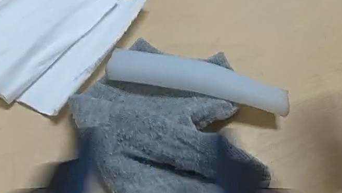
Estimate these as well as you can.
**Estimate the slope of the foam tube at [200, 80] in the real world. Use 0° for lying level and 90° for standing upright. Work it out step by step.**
Ends: left [108, 58]; right [291, 101]
Axis, right to left (right, down, forward): [-0.97, -0.23, 0.02]
Up: [0.14, -0.59, -0.79]
Result: 1°

